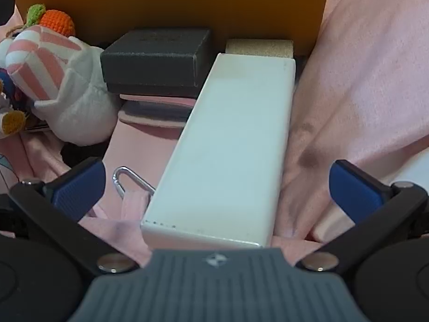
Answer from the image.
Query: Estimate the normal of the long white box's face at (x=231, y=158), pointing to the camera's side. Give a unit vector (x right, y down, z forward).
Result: (-0.05, -0.66, -0.75)
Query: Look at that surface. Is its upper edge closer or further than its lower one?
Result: Further.
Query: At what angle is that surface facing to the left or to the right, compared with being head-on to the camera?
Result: 2° left.
